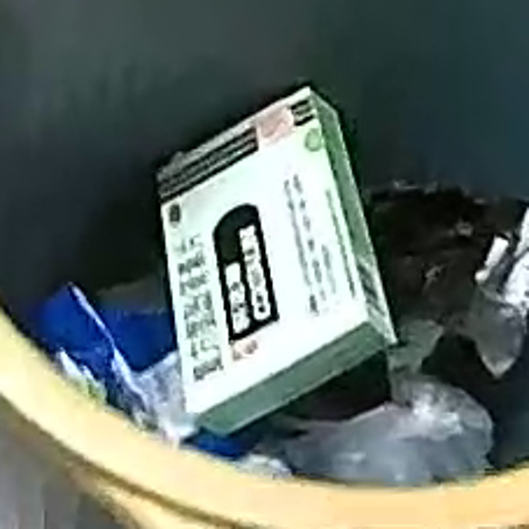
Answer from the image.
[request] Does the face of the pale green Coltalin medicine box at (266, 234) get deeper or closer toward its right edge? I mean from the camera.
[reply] Closer
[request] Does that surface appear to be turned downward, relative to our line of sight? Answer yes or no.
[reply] No
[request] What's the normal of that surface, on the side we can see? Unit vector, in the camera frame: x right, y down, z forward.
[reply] [-0.52, -0.56, -0.65]
